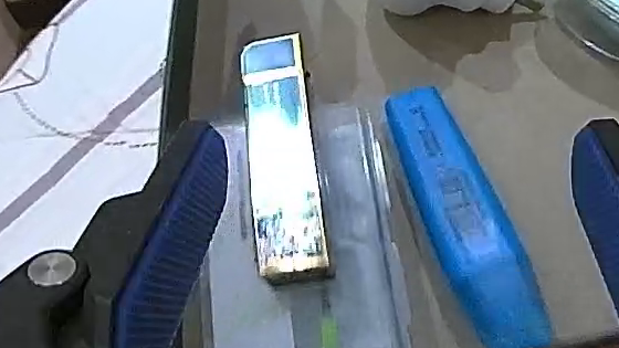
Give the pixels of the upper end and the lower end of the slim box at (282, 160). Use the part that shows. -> (268, 37) and (298, 282)
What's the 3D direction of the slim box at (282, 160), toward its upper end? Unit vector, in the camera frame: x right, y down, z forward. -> [-0.12, -0.89, 0.43]
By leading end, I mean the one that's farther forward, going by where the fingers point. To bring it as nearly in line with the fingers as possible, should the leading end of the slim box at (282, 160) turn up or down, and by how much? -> turn it down by 31 degrees
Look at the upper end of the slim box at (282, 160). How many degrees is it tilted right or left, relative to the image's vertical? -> left by 7 degrees
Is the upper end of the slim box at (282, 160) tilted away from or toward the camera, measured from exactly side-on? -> away
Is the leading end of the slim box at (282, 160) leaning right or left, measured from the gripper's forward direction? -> left
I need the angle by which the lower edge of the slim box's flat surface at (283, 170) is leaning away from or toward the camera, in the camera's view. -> toward by 25 degrees
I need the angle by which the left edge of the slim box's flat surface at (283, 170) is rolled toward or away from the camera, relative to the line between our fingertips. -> away by 6 degrees
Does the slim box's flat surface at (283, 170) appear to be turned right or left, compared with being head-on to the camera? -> left
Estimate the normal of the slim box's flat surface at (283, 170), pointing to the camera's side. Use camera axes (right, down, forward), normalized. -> [-0.20, -0.40, -0.89]
